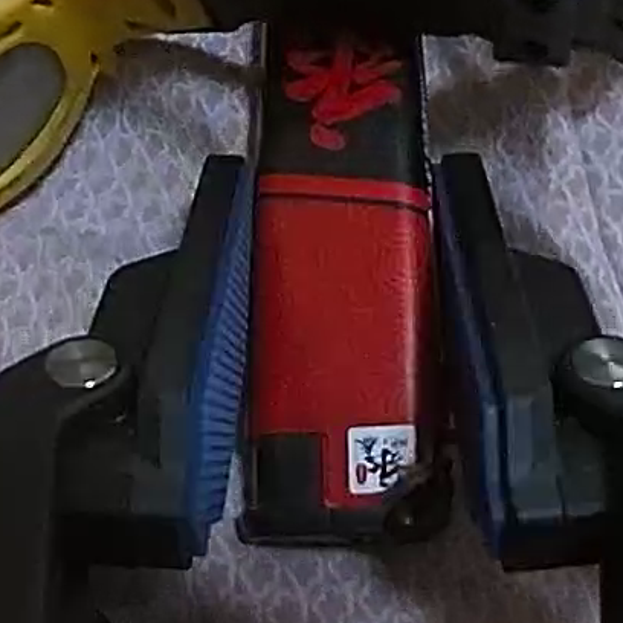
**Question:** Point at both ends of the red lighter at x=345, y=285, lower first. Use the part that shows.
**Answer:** x=354, y=542 and x=337, y=25

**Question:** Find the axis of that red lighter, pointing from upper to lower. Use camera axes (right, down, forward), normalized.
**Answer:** x=0.01, y=0.94, z=-0.33

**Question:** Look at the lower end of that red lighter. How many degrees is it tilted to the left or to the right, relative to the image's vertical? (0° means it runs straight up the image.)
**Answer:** 2° to the right

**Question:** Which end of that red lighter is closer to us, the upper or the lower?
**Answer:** the lower end

